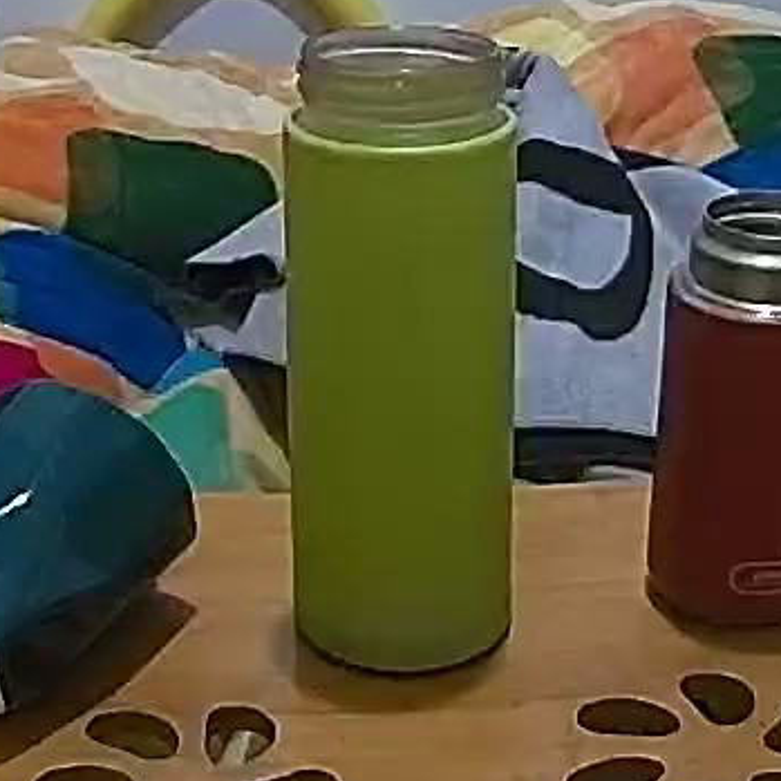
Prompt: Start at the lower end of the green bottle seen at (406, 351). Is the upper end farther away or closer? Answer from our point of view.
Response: Closer

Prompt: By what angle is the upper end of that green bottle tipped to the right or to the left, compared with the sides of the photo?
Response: 1 degree left

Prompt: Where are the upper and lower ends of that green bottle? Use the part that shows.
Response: (400, 27) and (416, 672)

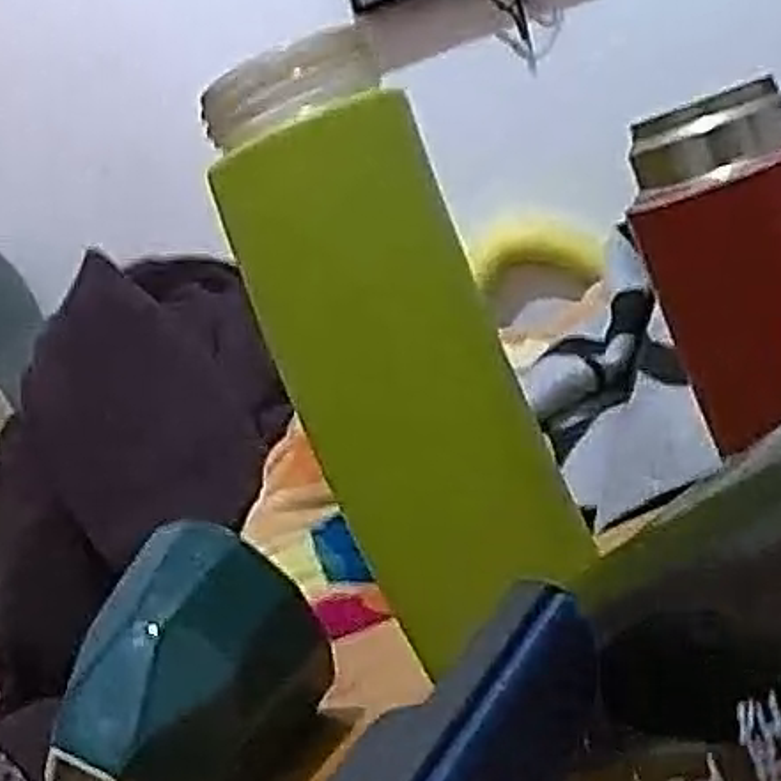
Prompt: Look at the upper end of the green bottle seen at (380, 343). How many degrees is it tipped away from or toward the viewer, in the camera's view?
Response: 6 degrees toward

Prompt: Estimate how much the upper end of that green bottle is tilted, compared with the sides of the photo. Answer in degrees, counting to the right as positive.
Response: -24

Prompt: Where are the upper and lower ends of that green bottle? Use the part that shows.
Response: (266, 51) and (524, 621)

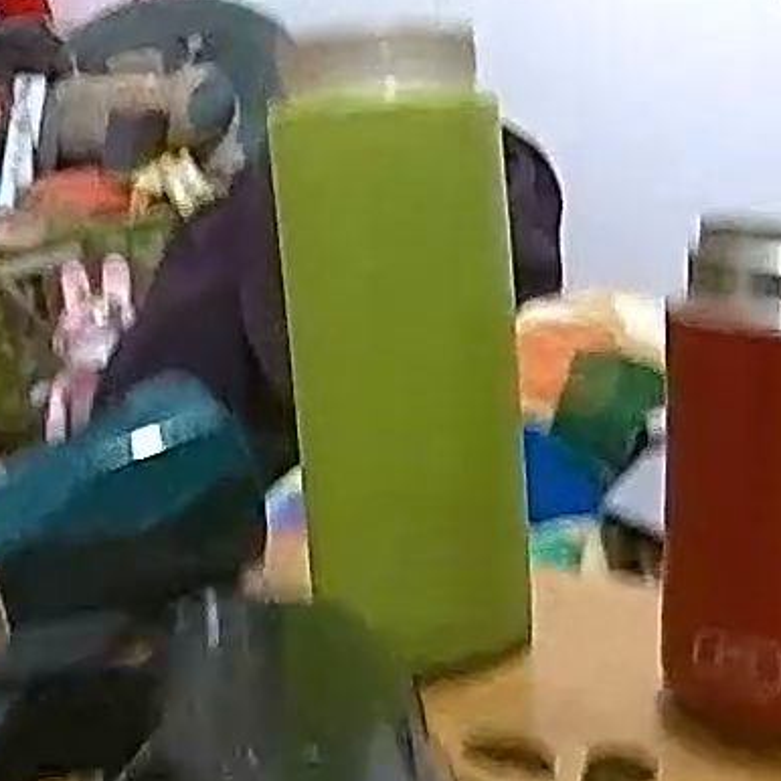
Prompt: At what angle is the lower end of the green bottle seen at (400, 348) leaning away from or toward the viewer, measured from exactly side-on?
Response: 9 degrees away

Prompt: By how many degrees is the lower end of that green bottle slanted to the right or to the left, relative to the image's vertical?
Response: 4 degrees right

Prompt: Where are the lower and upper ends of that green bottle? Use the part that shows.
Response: (420, 674) and (372, 28)

